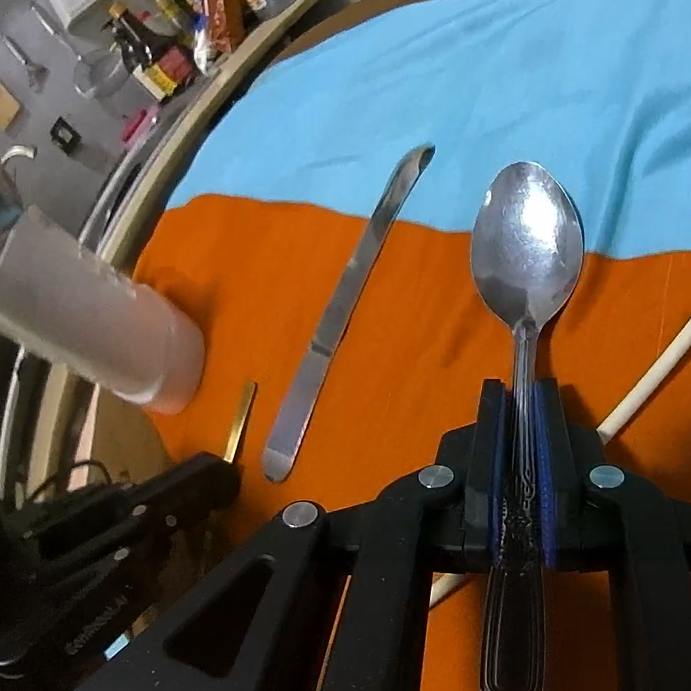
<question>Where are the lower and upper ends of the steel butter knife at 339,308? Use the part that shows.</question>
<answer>272,481 and 425,141</answer>
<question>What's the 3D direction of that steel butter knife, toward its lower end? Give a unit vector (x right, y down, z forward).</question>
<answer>x=-0.40, y=0.91, z=-0.10</answer>
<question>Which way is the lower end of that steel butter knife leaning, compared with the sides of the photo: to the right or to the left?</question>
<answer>Left.</answer>
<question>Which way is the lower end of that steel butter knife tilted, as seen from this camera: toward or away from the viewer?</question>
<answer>Toward.</answer>
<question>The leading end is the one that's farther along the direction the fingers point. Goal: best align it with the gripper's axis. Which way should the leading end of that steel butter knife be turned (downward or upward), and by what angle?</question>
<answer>Turn it 52° down.</answer>
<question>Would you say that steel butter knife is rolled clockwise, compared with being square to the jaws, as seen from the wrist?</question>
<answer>Yes.</answer>
